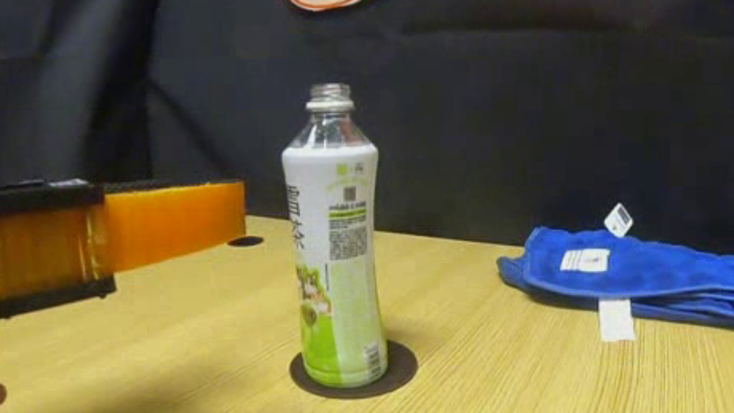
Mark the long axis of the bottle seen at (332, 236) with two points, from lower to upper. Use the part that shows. (352, 387) and (327, 83)
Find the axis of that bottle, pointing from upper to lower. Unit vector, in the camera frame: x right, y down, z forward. [0.05, 0.98, 0.17]
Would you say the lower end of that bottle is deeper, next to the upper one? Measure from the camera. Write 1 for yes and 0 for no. 1
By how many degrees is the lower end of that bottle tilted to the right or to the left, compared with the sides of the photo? to the right by 5°
